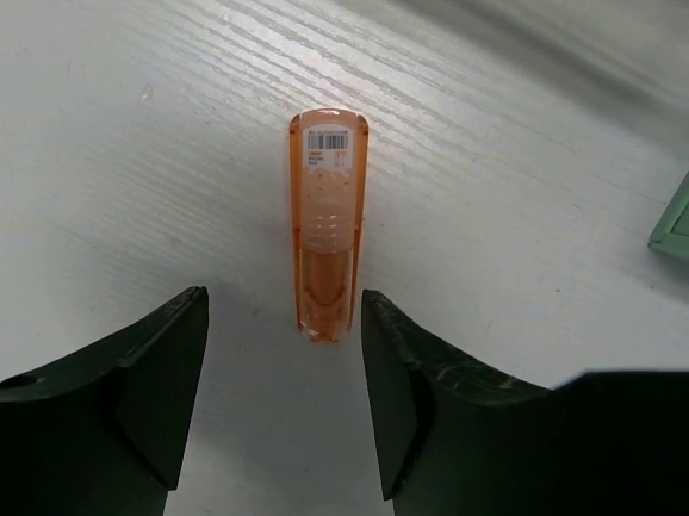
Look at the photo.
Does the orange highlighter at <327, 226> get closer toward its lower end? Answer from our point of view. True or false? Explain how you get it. Ends: lower <325, 342>; upper <329, 107>
Axis, upper to lower (right, down, forward): [-0.03, 0.95, 0.31]
Result: false
